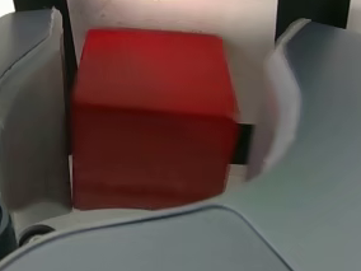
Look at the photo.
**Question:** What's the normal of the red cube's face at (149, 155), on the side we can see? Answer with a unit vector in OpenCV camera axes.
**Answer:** x=-0.01, y=0.56, z=-0.83

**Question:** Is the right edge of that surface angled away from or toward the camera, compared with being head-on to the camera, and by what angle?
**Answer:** toward by 4 degrees

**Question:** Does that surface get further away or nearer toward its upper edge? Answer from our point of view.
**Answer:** nearer

